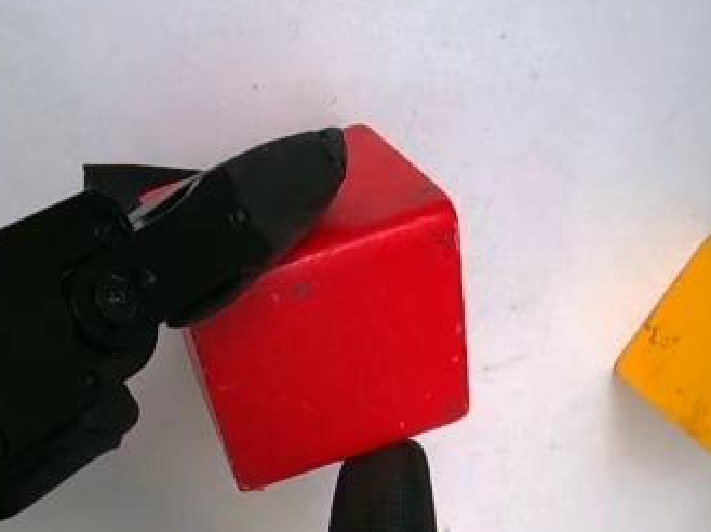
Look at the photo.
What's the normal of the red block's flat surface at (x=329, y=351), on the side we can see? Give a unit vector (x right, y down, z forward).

(0.36, 0.38, -0.85)

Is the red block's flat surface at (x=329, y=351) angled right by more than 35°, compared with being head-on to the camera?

no

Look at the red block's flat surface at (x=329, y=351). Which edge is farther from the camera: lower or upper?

lower

